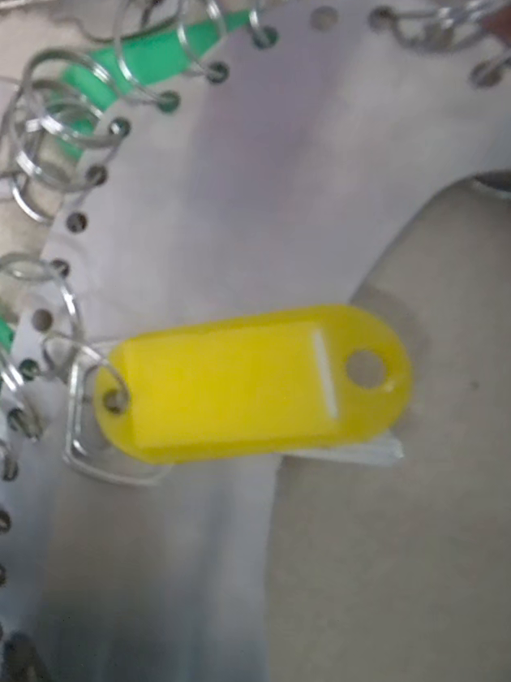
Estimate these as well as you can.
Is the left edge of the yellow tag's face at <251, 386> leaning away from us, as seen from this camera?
No.
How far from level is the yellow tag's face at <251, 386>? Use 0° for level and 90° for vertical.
3°.
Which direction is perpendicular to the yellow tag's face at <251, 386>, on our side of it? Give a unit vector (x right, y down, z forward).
[0.29, -0.17, -0.94]
